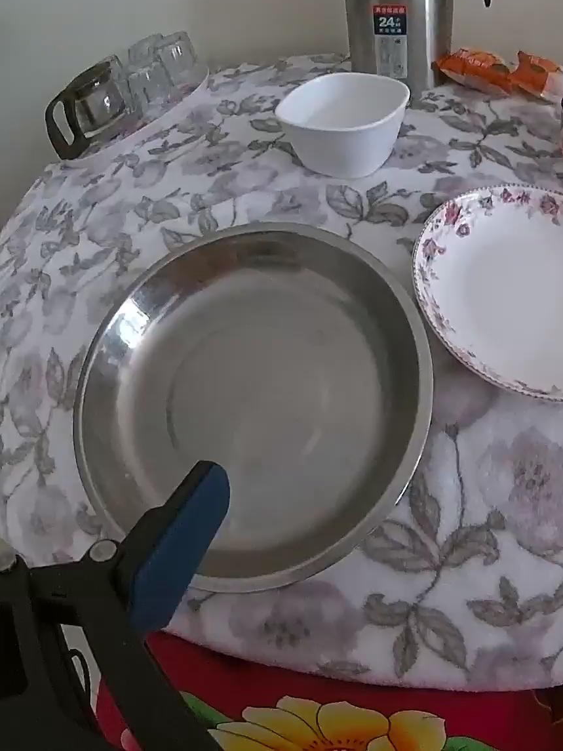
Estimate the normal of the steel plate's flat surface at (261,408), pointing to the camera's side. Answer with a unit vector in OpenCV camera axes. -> (-0.27, -0.40, -0.88)
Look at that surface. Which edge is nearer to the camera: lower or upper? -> lower
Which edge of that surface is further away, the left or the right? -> left
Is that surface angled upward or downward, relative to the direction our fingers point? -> up
